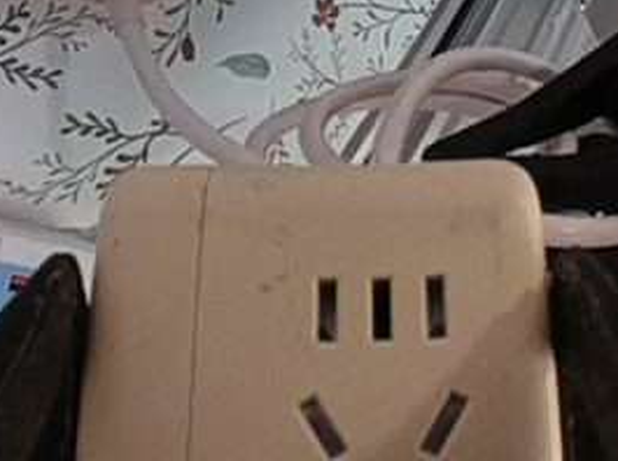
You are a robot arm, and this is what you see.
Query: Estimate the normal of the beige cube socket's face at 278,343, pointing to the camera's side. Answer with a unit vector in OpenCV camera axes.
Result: x=-0.04, y=-0.14, z=-0.99
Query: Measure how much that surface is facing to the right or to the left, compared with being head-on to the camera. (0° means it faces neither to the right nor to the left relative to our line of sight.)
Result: 5° to the left
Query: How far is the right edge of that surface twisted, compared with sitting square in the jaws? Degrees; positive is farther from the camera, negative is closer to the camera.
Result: -2
